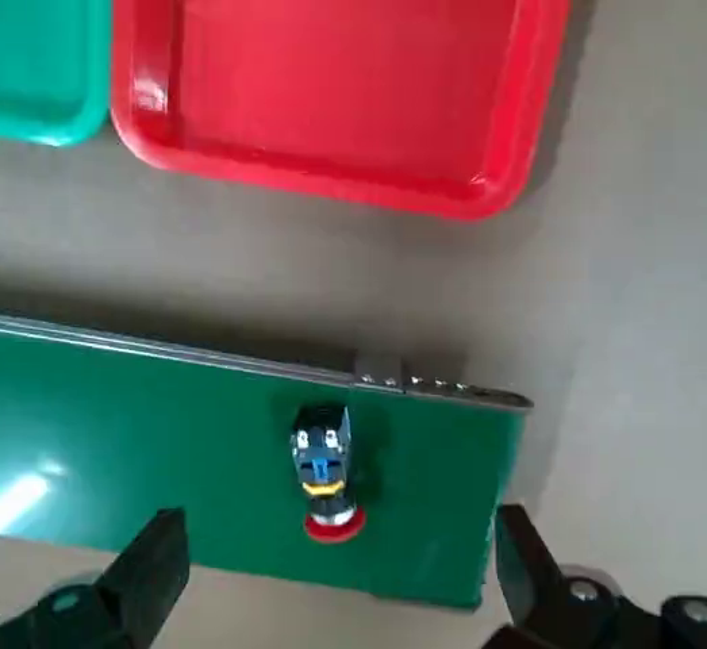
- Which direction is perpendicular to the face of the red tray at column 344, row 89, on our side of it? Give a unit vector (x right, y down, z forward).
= x=-0.08, y=0.26, z=-0.96
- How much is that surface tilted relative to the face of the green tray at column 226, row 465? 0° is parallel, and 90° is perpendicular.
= 1 degree.
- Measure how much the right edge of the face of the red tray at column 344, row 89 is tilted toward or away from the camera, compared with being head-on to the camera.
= Toward by 5 degrees.
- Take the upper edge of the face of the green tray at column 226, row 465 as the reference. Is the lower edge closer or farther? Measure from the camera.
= Farther.
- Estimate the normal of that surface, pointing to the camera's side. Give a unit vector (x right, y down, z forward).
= x=-0.06, y=0.24, z=-0.97
